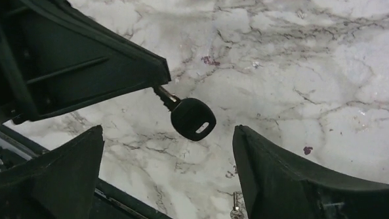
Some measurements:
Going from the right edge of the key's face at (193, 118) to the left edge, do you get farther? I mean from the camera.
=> no
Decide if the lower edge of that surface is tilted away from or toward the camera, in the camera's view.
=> away from the camera
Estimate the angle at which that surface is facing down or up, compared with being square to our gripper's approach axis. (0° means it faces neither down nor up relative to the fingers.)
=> 34° up
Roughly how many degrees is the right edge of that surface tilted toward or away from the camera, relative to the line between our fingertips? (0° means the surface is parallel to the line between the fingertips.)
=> 8° away from the camera
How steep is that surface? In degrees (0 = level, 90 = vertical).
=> 39°
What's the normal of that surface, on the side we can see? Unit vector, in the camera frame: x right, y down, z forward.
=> [0.17, 0.31, -0.94]
